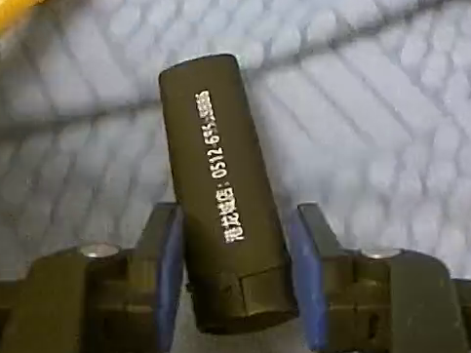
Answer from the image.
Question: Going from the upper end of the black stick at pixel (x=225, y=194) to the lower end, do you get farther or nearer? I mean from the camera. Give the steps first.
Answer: Ends: lower (x=249, y=332); upper (x=201, y=56)
Axis, upper to lower (right, down, forward): (0.16, 0.86, -0.48)
Result: nearer

